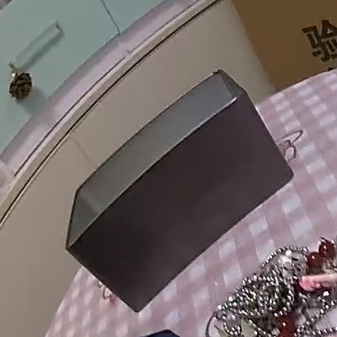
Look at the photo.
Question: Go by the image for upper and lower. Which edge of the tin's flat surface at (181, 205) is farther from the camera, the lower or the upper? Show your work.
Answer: Normal (right, down, forward): x=0.10, y=0.33, z=-0.94
Result: Lower.

